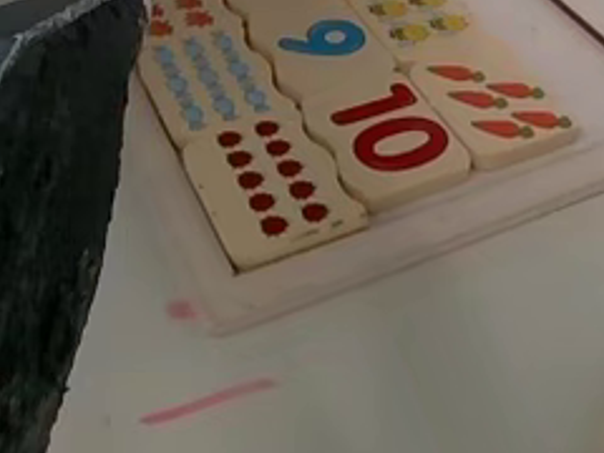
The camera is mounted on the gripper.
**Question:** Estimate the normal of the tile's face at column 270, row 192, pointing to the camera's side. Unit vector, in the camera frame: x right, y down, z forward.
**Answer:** x=-0.01, y=-0.65, z=-0.76

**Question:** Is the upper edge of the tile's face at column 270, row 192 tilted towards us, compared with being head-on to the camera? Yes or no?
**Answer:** No

